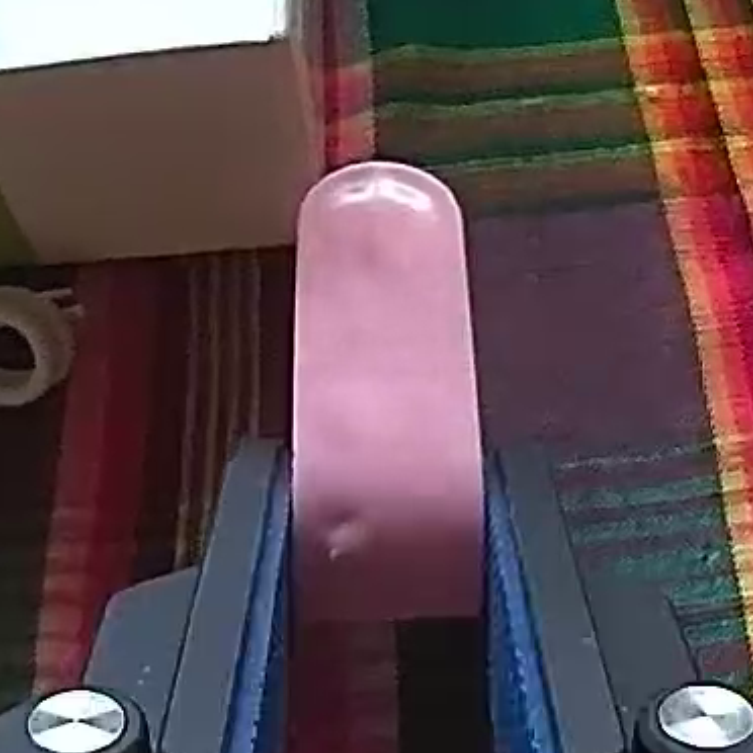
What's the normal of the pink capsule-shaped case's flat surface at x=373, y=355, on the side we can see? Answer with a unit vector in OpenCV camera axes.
[-0.06, -0.51, -0.86]

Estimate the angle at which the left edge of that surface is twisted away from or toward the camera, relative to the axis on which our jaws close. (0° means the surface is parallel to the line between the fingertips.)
4 deg away

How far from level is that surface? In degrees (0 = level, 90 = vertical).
2 deg

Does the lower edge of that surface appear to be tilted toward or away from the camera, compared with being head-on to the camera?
Toward

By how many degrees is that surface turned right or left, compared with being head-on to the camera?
4 deg left

